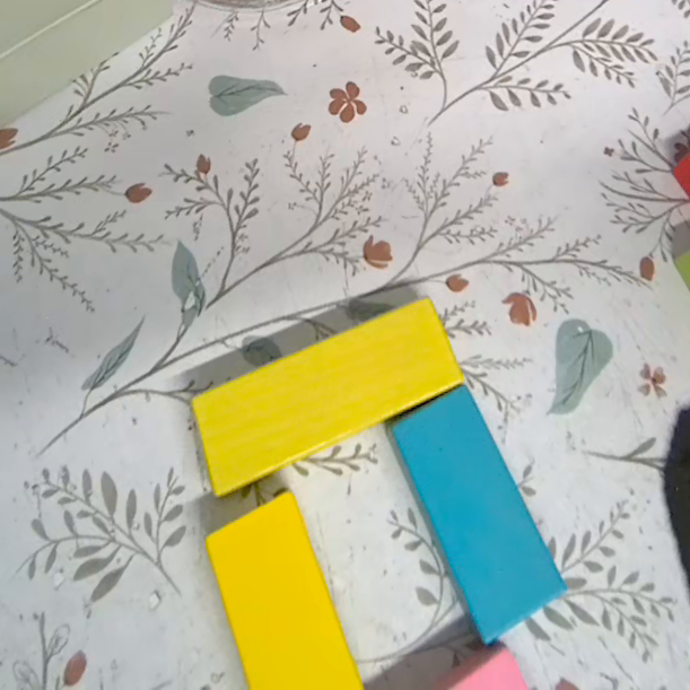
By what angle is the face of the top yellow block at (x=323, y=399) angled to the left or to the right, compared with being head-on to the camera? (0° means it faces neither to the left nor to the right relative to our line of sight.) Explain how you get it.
Normal (right, down, forward): [0.07, -0.14, -0.99]
Result: 2° to the right.
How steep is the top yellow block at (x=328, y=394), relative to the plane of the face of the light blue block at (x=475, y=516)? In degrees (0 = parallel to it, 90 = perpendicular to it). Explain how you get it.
Ends: right (x=447, y=339); left (x=202, y=451)
Axis, left to right (right, down, forward): [0.92, -0.37, 0.12]
Other normal: [0.06, -0.16, -0.99]
Result: 0°.
